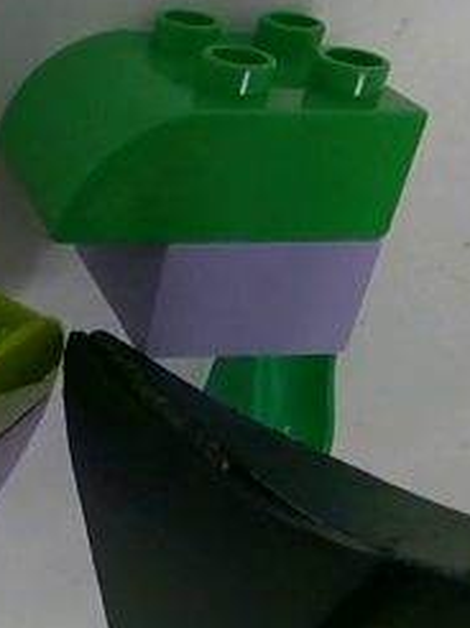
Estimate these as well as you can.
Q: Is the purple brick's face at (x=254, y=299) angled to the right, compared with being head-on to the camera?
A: yep
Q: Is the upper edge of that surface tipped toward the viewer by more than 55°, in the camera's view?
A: nope
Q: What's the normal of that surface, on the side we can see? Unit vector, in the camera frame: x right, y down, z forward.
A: [0.36, 0.59, -0.72]
